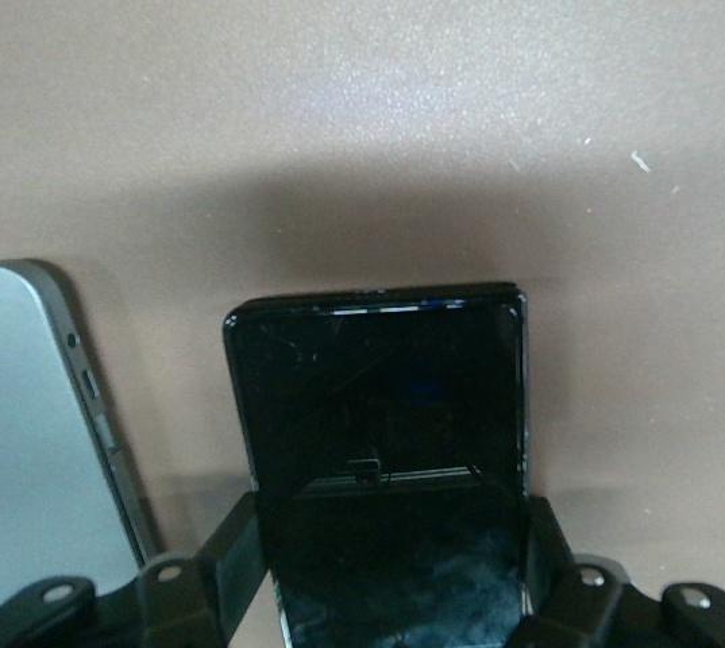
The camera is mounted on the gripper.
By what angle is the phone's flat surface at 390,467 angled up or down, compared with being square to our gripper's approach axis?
8° down.
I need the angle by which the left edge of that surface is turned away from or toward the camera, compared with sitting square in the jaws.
0°.
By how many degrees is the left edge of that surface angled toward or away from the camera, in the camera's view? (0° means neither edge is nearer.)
5° away.
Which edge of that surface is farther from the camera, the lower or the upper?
Lower.
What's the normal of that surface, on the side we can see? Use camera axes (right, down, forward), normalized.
[-0.13, 0.25, -0.96]
